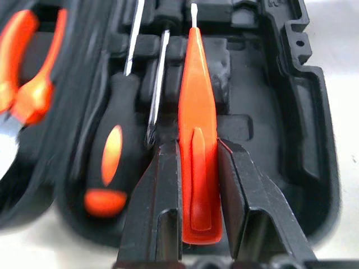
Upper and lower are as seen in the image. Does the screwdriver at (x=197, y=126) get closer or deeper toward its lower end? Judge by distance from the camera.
closer
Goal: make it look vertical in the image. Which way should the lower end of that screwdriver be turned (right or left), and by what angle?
turn it left by 2 deg
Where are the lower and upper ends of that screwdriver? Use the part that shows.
(x=200, y=244) and (x=193, y=3)
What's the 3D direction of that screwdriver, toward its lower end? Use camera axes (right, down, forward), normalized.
x=0.00, y=0.95, z=-0.32
